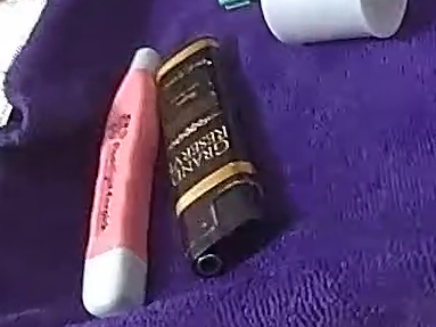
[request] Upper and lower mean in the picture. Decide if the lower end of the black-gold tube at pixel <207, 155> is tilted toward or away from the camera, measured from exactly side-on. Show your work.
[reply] Ends: lower <238, 266>; upper <184, 42>
Axis, upper to lower (right, down, forward): x=0.19, y=0.65, z=-0.73
Result: Toward.
